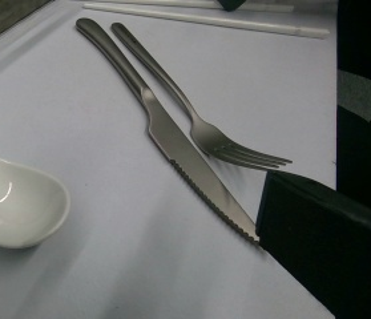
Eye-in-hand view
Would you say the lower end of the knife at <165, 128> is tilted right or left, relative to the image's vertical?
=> Right
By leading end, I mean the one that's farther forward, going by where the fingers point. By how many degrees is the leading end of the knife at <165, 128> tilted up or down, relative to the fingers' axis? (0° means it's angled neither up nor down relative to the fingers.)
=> 39 deg up
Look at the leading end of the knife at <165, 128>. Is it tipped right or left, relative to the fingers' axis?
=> Left
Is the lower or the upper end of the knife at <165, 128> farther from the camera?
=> Upper
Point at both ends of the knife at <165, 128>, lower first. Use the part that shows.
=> <250, 248> and <84, 13>
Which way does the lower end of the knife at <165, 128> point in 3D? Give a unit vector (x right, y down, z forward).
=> [0.51, 0.77, -0.38]
